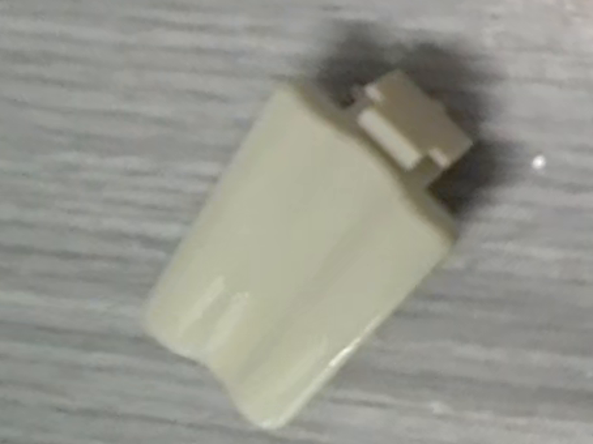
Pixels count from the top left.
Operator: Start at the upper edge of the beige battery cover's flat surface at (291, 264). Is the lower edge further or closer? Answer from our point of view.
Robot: Further.
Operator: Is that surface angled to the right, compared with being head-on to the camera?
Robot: Nope.
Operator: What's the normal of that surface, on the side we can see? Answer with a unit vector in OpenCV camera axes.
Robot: x=-0.65, y=0.57, z=-0.50
